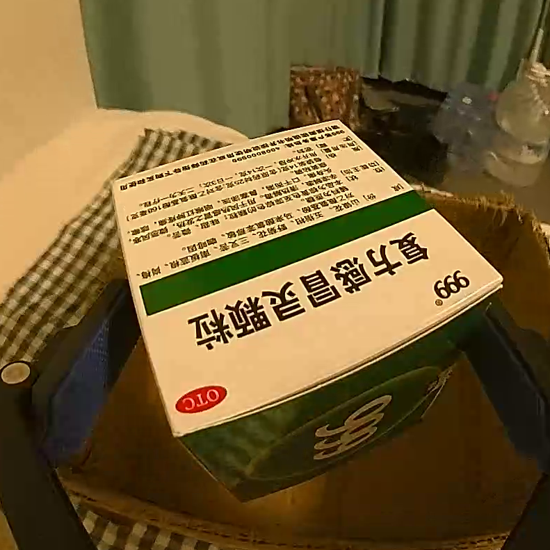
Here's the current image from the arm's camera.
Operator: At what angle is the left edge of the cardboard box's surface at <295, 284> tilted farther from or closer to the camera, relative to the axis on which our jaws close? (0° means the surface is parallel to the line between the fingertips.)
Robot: Farther from the camera by 2°.
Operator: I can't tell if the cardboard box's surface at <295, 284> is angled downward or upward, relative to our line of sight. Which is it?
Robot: Upward.
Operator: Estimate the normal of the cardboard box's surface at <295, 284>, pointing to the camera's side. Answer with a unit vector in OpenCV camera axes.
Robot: x=-0.06, y=-0.60, z=-0.80
